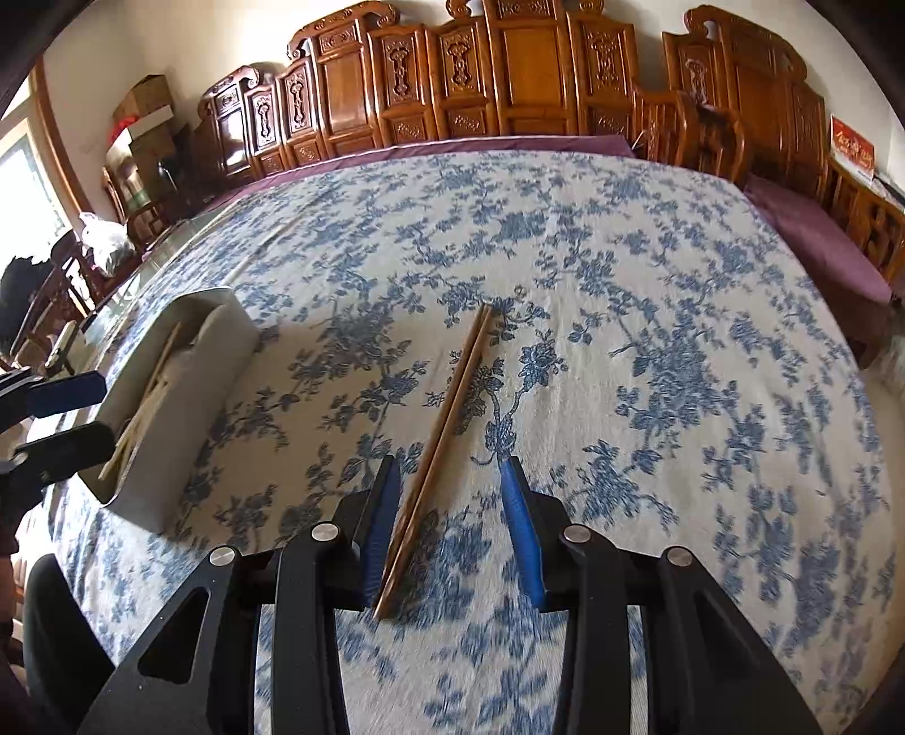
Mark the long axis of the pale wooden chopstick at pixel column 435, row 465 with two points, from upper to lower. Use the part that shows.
column 490, row 307 and column 378, row 619
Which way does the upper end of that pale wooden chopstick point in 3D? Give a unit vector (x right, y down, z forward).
[0.30, -0.78, 0.55]
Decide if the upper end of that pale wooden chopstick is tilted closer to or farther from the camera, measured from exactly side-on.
farther
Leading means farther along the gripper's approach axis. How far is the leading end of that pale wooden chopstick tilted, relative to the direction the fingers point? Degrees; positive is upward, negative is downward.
42
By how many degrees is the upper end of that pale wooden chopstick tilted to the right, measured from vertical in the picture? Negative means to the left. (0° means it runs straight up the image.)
20
